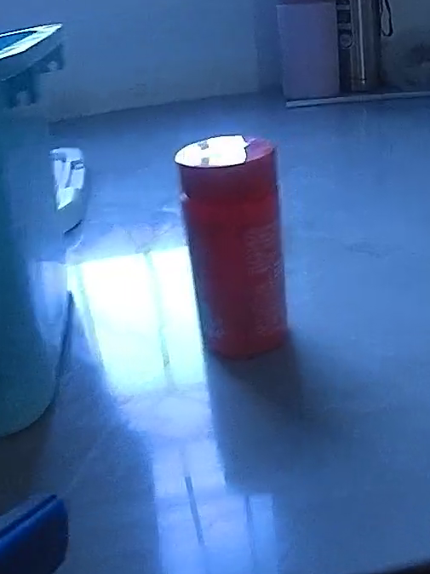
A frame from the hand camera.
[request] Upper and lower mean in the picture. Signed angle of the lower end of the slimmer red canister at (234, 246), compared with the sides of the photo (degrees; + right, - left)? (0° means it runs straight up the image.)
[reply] 8
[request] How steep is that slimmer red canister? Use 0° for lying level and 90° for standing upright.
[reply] 89°
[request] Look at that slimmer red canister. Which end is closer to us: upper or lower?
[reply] upper
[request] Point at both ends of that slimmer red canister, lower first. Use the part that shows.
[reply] (250, 356) and (218, 137)
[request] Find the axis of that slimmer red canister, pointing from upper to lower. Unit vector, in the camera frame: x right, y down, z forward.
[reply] [0.15, 0.87, 0.47]
